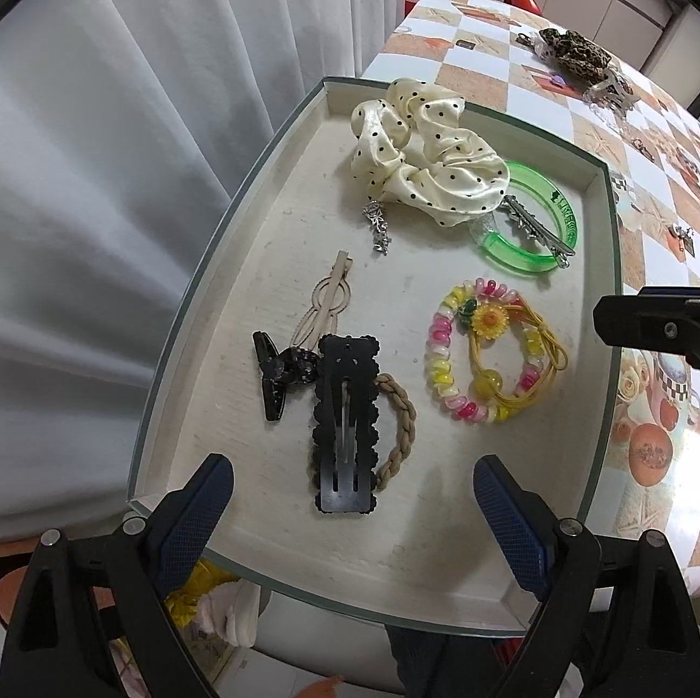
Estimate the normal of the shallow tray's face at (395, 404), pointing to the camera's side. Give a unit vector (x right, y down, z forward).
(-0.07, -0.21, -0.97)

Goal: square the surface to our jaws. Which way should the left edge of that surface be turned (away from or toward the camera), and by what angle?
Turn it toward the camera by 5 degrees

